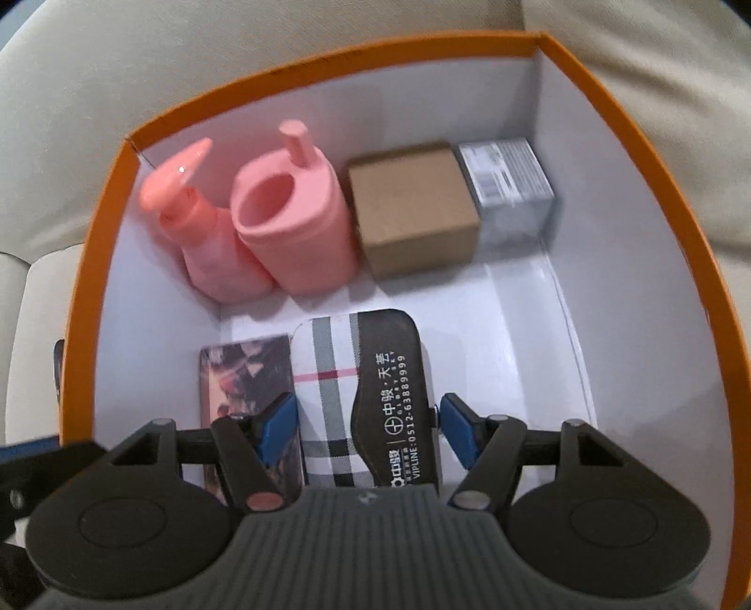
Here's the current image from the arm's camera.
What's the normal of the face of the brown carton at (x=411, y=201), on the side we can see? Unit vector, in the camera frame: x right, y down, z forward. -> x=-0.11, y=-0.32, z=-0.94
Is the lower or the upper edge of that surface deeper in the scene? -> upper
